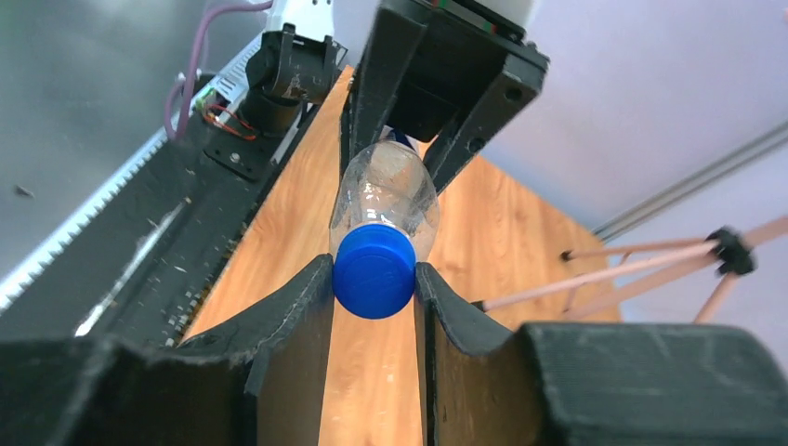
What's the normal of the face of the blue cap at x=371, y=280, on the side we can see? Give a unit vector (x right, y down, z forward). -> [-0.05, 0.21, -0.98]
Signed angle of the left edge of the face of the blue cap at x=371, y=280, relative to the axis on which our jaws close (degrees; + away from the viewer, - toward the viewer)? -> 3
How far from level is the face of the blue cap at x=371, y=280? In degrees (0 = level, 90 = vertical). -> 59°
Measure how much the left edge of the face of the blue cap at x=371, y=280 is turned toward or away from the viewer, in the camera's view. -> 6° away
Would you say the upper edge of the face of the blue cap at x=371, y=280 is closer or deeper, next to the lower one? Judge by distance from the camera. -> closer
